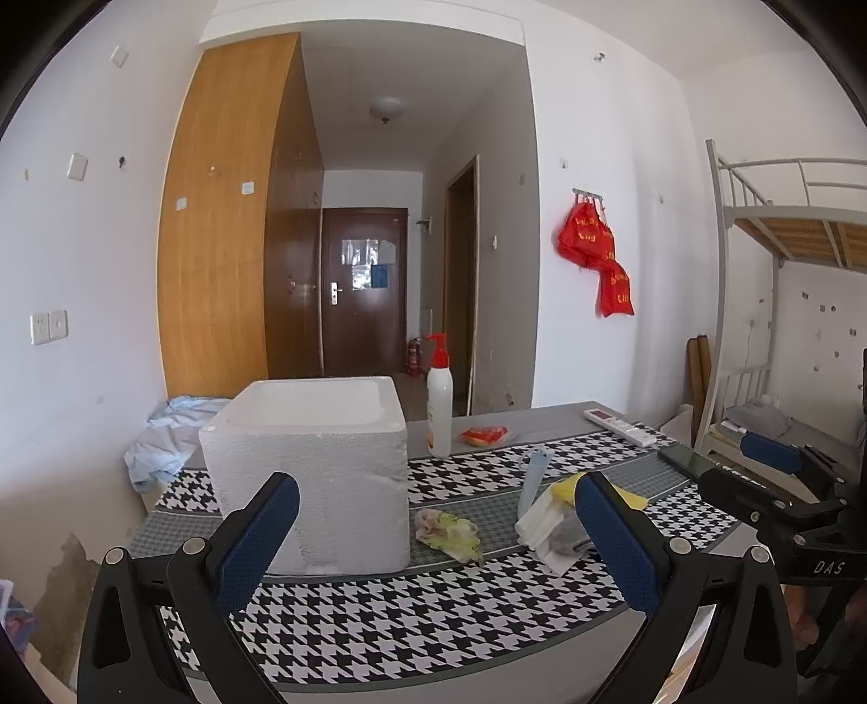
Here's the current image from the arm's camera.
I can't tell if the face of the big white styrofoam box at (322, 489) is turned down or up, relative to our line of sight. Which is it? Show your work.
Normal (right, down, forward): x=0.20, y=0.17, z=-0.96
Result: down
